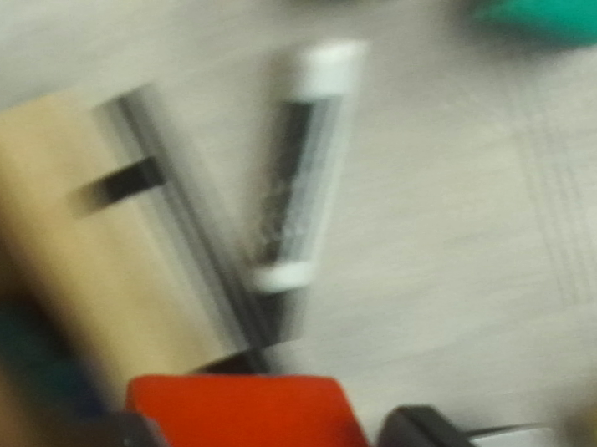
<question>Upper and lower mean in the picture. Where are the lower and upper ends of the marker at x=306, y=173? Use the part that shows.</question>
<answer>x=281, y=295 and x=333, y=39</answer>
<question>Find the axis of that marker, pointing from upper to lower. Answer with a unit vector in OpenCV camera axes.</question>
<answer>x=-0.15, y=0.98, z=0.16</answer>
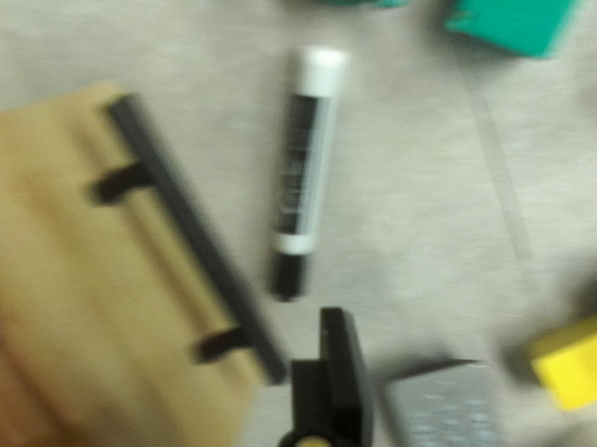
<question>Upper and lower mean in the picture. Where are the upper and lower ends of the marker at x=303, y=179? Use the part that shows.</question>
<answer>x=323, y=47 and x=286, y=301</answer>
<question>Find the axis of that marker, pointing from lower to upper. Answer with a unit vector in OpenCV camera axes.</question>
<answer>x=0.14, y=-0.94, z=-0.32</answer>
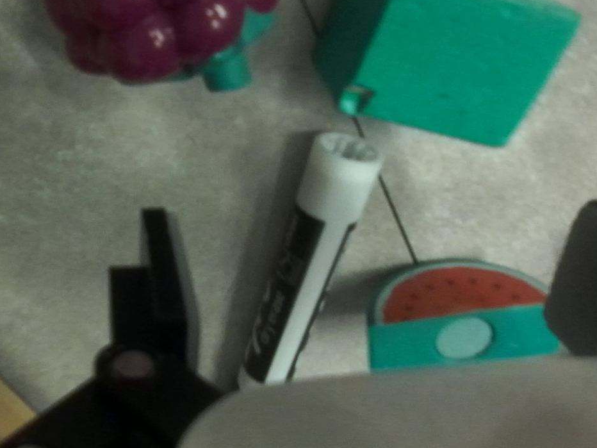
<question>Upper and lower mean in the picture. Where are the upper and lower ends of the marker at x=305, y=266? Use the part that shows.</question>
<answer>x=354, y=136 and x=257, y=393</answer>
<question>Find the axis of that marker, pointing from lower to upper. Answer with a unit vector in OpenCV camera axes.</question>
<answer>x=0.28, y=-0.81, z=-0.51</answer>
